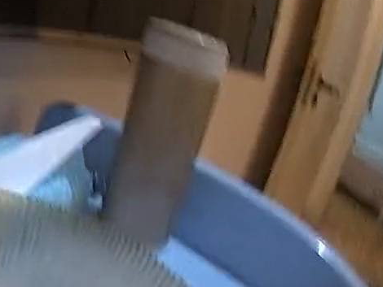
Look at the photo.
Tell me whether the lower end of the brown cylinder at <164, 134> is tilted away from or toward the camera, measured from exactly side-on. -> away
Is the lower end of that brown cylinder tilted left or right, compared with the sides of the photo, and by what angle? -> left by 17°
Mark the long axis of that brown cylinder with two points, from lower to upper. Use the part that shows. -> <129, 240> and <193, 28>
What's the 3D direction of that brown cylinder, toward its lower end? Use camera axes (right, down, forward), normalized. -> (-0.34, 0.90, 0.25)
